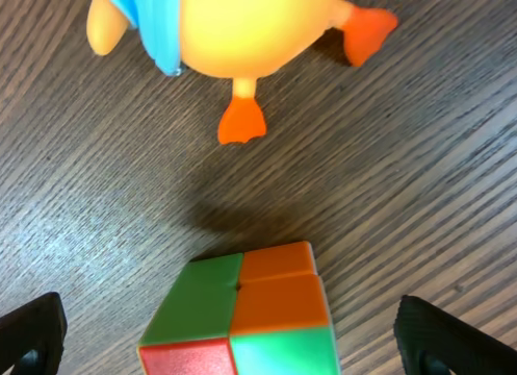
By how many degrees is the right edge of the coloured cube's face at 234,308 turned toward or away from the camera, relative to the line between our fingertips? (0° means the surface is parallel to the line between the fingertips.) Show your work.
Normal (right, down, forward): (-0.22, -0.94, -0.25)
Line between the fingertips: (1.00, 0.01, 0.07)
Result: 14 degrees toward
